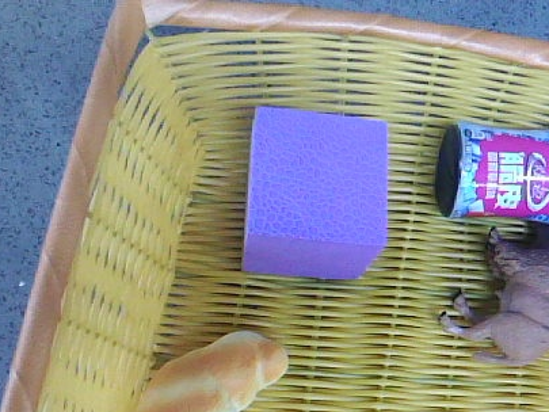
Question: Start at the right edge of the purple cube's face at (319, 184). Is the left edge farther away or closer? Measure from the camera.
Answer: closer

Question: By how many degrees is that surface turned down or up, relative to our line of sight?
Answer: 25 deg up

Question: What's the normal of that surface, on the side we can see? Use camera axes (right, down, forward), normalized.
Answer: (0.07, -0.39, -0.92)

